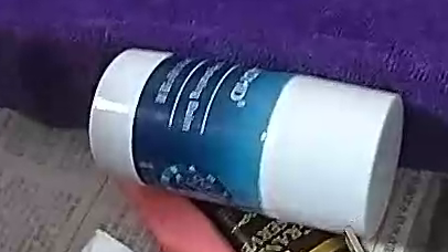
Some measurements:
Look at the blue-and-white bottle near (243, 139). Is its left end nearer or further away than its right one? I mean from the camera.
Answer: Further away
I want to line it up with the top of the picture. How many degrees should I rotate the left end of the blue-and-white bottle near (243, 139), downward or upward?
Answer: Turn it 12° down
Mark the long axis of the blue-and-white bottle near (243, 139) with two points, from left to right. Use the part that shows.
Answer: (91, 107) and (397, 171)
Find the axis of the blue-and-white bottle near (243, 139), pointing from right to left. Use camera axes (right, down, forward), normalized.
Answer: [-0.90, -0.19, 0.39]
